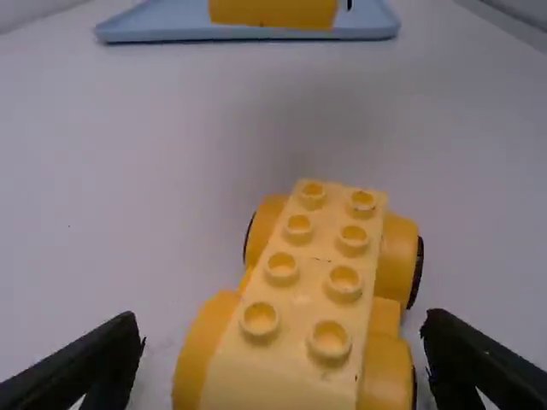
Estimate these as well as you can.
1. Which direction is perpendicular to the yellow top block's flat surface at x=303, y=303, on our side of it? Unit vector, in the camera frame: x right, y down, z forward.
[-0.02, -0.76, -0.65]
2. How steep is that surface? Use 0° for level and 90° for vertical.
1°
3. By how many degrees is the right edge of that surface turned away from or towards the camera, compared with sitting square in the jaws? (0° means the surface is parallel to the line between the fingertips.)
0°
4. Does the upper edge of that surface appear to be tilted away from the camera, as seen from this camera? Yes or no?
yes
